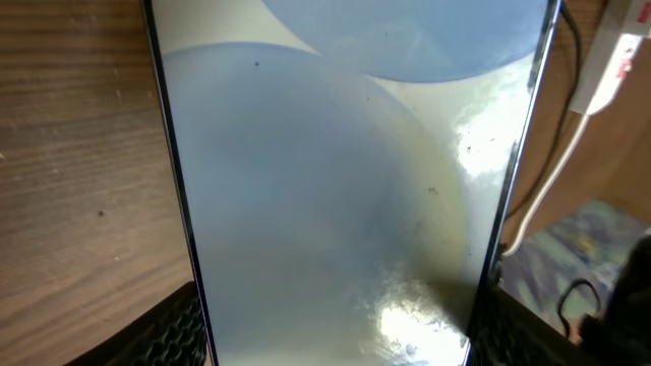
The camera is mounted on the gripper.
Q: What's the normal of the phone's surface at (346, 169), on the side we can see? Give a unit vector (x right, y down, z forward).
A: (0.00, 0.38, -0.93)
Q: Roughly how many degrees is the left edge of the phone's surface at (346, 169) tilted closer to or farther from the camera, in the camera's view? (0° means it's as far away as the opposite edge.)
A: 3 degrees closer to the camera
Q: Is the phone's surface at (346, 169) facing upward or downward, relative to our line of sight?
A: Downward
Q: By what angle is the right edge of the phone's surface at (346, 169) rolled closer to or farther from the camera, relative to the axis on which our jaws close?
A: 0 degrees
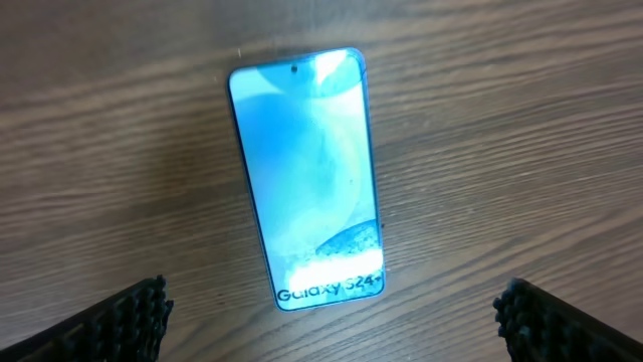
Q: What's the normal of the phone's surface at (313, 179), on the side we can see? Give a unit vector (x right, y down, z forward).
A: (0.10, 0.28, -0.96)
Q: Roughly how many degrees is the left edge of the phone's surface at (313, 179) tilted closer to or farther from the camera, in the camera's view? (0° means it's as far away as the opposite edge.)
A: 5 degrees closer to the camera
